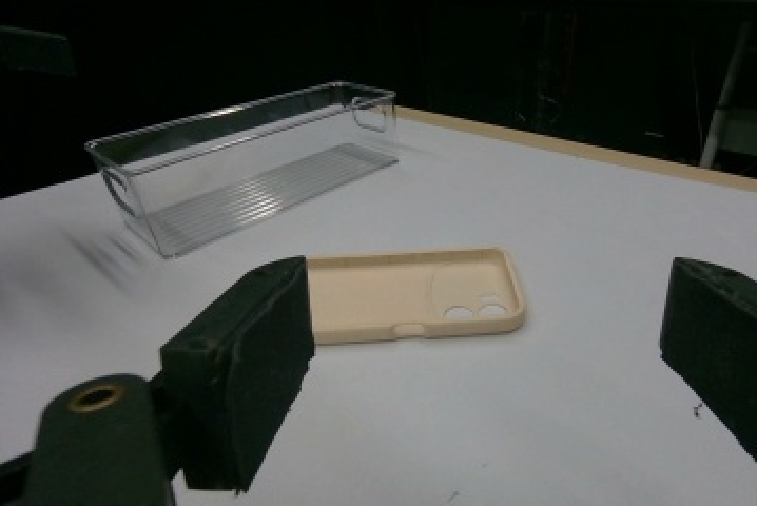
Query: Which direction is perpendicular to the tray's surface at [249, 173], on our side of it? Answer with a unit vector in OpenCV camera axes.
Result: [0.68, 0.34, -0.65]
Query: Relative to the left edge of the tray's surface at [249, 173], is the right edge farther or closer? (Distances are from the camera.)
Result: farther
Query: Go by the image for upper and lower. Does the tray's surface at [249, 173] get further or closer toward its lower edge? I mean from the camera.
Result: further
